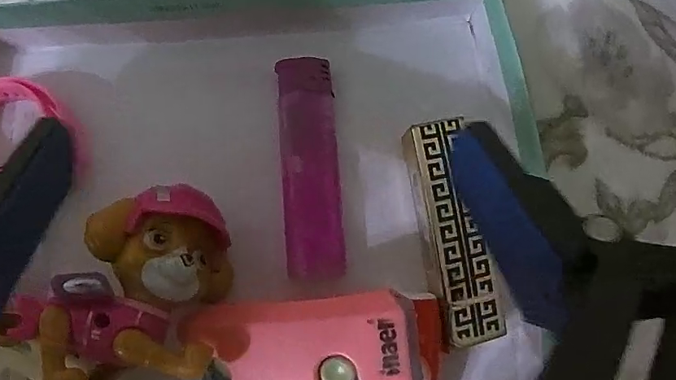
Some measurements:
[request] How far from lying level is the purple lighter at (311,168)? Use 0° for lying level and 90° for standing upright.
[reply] 1°
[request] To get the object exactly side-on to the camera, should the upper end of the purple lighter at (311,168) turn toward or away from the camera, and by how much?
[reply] Turn it toward the camera by 11°
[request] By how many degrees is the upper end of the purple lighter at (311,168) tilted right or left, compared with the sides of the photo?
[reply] Left by 3°
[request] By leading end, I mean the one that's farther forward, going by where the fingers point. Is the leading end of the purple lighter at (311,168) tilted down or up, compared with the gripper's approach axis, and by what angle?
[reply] Up by 43°
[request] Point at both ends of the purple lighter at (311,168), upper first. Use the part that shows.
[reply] (304,57) and (317,279)
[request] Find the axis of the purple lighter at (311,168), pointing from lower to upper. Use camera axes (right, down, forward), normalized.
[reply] x=-0.08, y=-0.99, z=0.14
